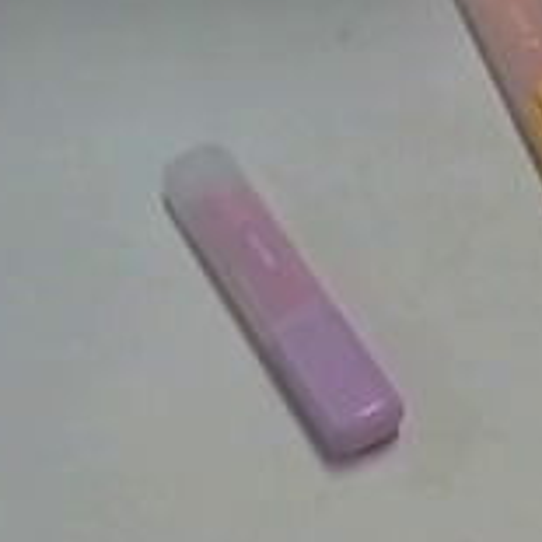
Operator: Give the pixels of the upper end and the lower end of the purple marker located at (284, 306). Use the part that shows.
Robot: (181, 156) and (379, 445)
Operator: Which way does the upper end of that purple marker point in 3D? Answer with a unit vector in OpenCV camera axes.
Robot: (-0.42, -0.62, 0.66)
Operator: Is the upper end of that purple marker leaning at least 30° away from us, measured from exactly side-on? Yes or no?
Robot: Yes
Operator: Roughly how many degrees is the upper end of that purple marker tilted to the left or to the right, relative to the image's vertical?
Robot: 34° left
